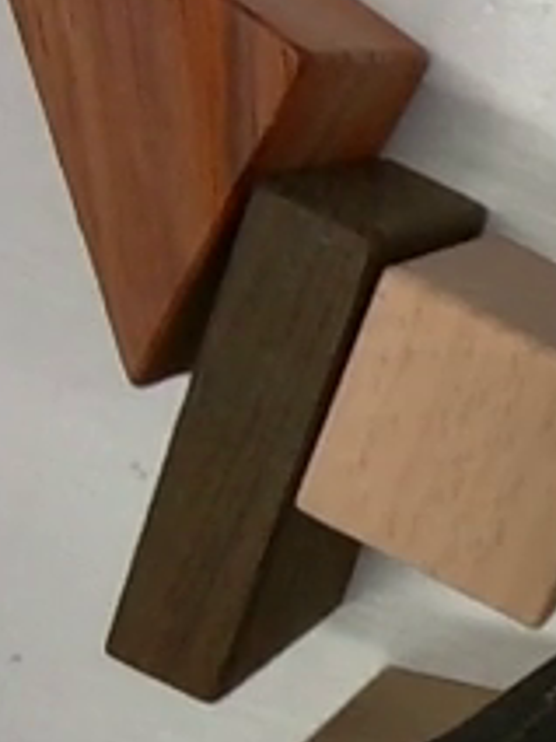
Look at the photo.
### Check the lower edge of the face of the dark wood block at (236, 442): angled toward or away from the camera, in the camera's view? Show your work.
Normal (right, down, forward): x=-0.45, y=0.22, z=-0.86
Result: away

